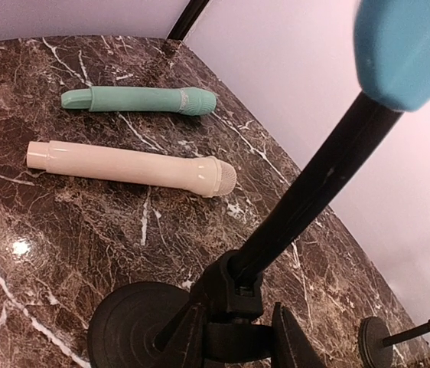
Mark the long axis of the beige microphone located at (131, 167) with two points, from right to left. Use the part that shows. (236, 181) and (27, 153)
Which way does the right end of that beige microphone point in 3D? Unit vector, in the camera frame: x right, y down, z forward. [0.85, 0.11, 0.51]
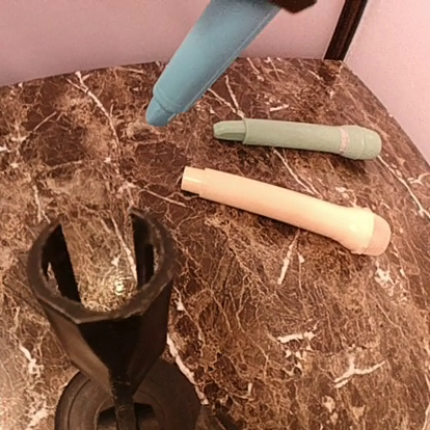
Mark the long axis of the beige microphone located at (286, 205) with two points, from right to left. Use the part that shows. (389, 241) and (182, 176)
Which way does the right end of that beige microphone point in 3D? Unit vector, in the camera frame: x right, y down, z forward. [0.97, 0.26, 0.02]
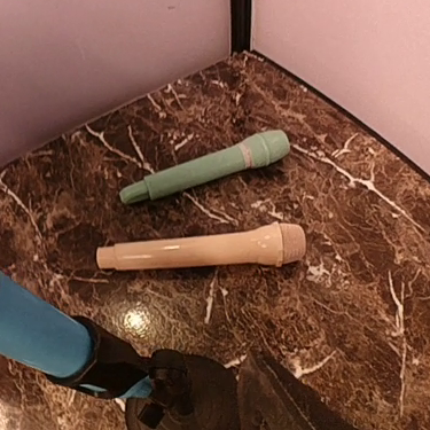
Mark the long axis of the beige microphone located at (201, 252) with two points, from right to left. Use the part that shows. (305, 241) and (96, 259)
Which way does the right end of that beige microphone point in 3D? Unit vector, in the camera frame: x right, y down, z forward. [1.00, -0.10, -0.01]
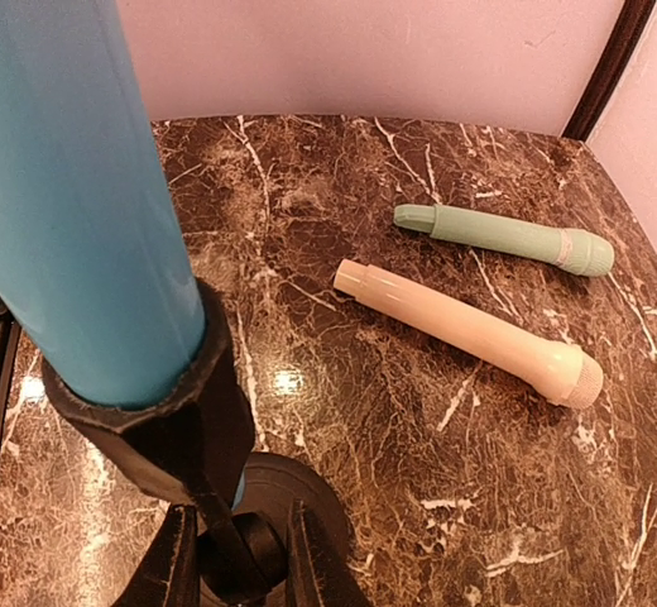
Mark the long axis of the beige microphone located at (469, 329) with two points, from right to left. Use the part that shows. (599, 393) and (337, 269)
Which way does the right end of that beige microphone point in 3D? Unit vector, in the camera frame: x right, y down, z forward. [0.90, 0.40, -0.17]
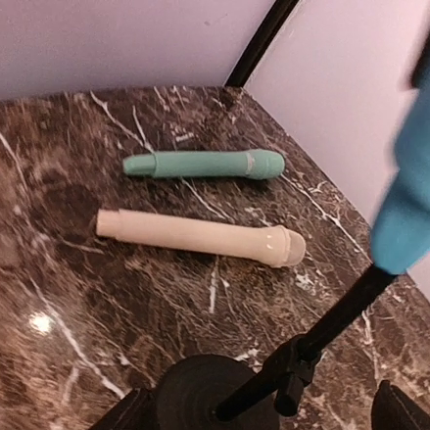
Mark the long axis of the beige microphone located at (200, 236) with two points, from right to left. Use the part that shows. (305, 251) and (96, 221)
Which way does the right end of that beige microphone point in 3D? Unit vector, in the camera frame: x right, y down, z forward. [0.93, 0.16, 0.32]
